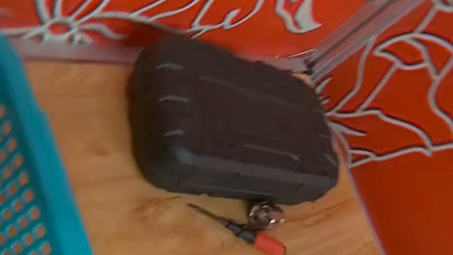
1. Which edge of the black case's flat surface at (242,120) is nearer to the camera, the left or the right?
the left edge
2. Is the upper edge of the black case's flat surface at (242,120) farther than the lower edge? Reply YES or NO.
YES
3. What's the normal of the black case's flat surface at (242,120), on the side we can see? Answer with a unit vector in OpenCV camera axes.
x=0.64, y=-0.46, z=-0.62
